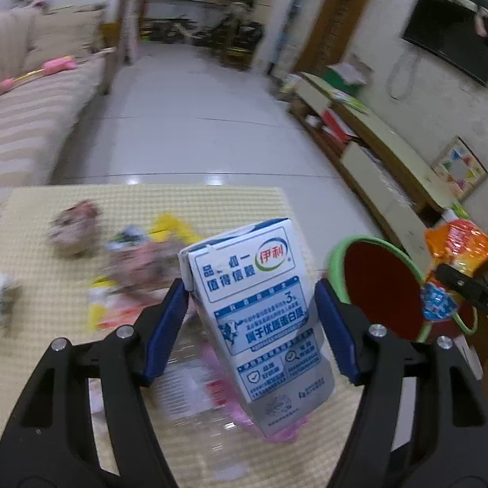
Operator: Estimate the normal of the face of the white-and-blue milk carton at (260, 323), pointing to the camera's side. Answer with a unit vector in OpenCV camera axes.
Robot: [0.36, -0.14, -0.92]
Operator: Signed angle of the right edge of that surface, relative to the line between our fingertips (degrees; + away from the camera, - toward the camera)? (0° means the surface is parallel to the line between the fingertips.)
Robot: 22
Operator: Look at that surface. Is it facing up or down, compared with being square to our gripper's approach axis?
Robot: Up
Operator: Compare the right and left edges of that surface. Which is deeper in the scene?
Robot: Right
